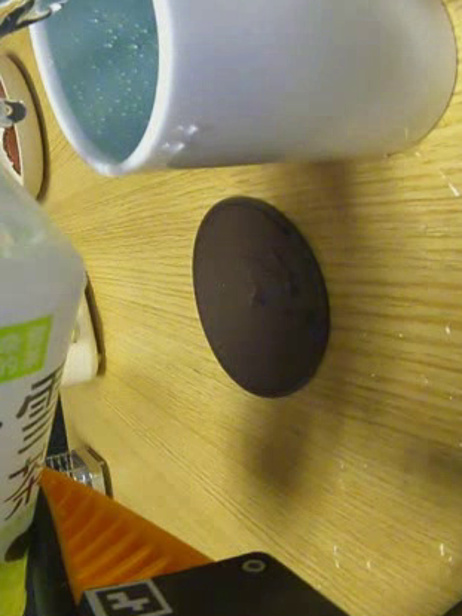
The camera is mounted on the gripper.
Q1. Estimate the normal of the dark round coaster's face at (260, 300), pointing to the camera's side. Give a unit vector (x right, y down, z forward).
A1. x=-0.73, y=0.25, z=-0.64

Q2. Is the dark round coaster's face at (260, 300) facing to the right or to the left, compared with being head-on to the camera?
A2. to the left

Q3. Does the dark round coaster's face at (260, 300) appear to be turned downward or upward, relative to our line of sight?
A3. downward

